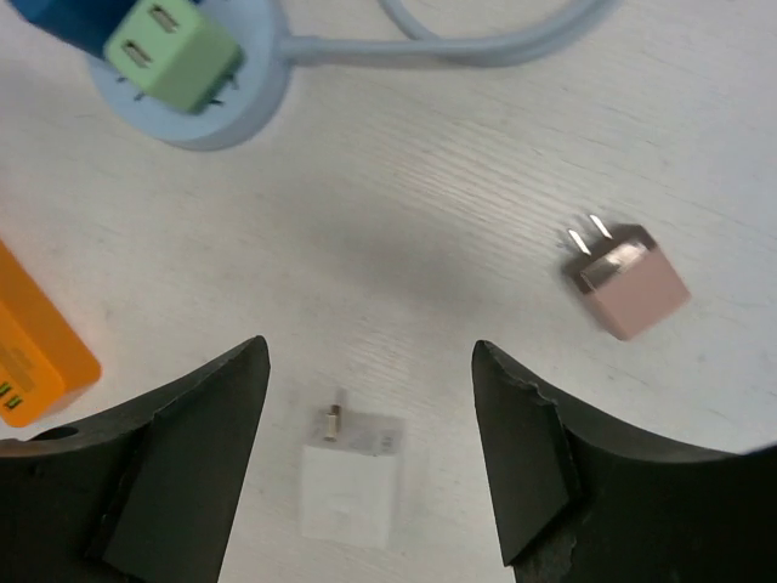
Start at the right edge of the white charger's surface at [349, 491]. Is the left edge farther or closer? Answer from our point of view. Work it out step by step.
Normal (right, down, forward): (-0.12, 0.13, -0.98)
Result: farther

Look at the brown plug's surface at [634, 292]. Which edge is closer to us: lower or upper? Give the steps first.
Normal (right, down, forward): (-0.08, 0.19, -0.98)
Result: upper

